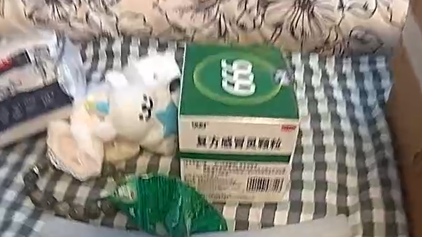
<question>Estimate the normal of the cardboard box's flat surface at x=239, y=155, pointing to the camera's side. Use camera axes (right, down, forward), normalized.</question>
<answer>(0.00, 0.61, -0.79)</answer>
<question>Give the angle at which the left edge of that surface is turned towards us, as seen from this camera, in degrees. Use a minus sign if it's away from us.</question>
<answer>3</answer>
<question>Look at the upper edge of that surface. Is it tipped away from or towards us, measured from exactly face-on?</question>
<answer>Towards</answer>
